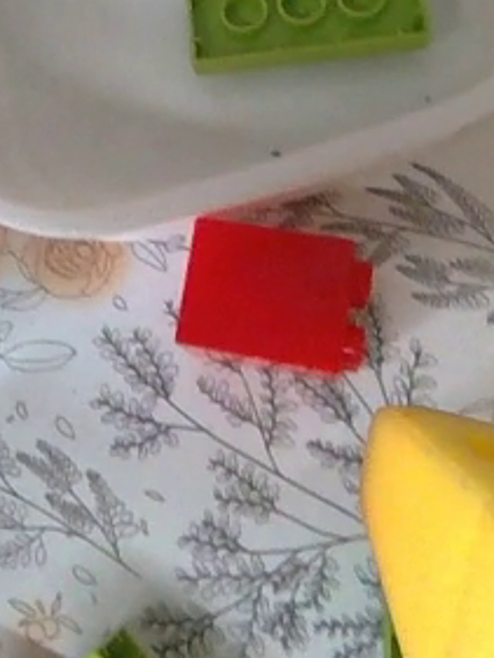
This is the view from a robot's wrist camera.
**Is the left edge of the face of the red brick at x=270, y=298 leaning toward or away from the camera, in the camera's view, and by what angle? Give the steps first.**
Normal (right, down, forward): [-0.06, -0.10, -0.99]
Result: away by 2 degrees

